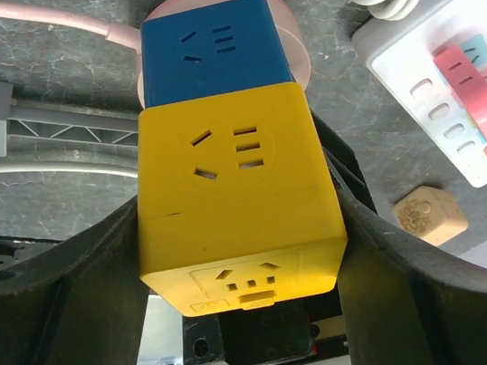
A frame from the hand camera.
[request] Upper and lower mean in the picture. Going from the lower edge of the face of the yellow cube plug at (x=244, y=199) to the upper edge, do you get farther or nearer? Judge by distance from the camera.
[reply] Farther
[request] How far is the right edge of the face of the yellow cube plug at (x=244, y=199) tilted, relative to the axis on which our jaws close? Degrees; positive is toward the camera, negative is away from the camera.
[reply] 4
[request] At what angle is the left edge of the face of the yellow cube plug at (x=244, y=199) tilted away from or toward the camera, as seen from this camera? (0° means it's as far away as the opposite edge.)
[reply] Away by 5°
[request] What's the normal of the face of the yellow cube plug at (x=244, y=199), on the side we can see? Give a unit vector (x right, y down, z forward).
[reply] x=-0.08, y=-0.42, z=-0.91
